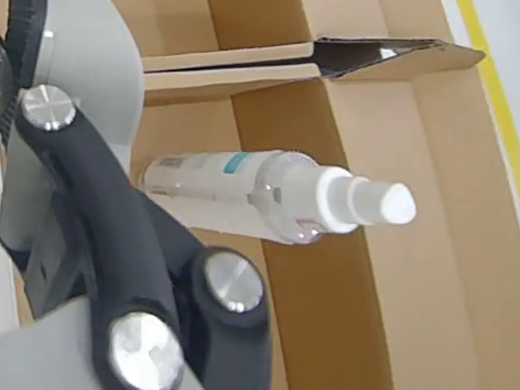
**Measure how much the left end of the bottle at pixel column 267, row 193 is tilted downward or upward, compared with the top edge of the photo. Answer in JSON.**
{"direction": "up", "degrees": 9}

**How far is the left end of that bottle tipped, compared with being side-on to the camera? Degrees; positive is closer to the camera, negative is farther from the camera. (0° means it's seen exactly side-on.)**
-36

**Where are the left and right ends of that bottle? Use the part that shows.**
column 142, row 172 and column 416, row 215

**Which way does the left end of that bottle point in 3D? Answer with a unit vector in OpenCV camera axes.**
[-0.81, -0.09, 0.58]

